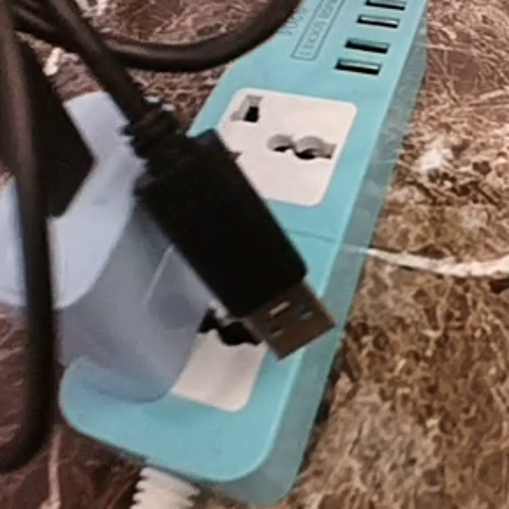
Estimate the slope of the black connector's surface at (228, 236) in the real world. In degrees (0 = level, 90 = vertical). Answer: 63 degrees
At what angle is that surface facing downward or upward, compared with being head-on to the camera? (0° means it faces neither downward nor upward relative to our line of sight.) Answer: 27 degrees downward
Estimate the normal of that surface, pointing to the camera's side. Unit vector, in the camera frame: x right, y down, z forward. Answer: [0.14, 0.48, -0.87]
